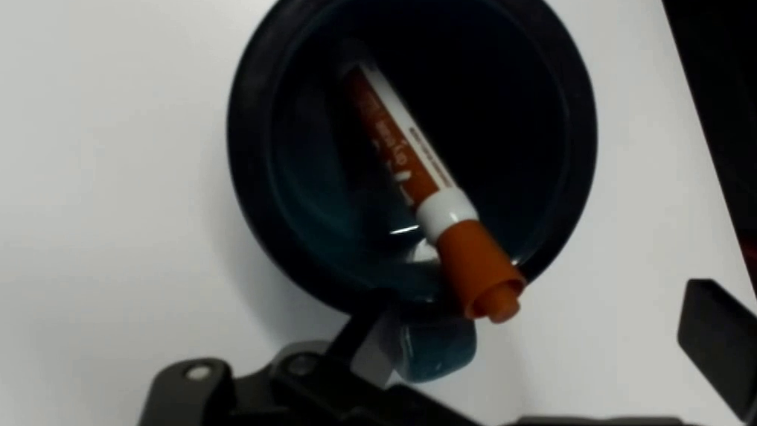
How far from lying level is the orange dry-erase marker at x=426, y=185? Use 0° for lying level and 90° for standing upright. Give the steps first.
Ends: upper x=341, y=44; lower x=507, y=319
Axis, lower to upper (right, down, forward): [-0.36, -0.71, 0.60]
Up: [0.19, 0.12, -0.97]
Result: 48 degrees
